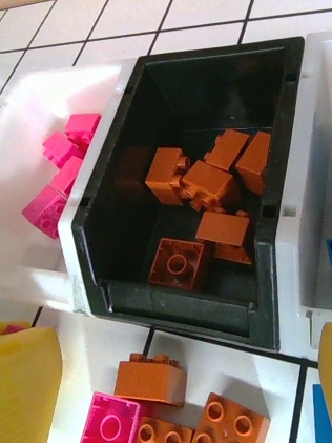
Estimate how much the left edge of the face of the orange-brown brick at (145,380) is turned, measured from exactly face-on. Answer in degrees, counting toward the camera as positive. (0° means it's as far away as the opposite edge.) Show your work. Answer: Normal (right, down, forward): (-0.39, -0.48, -0.78)
Result: -26
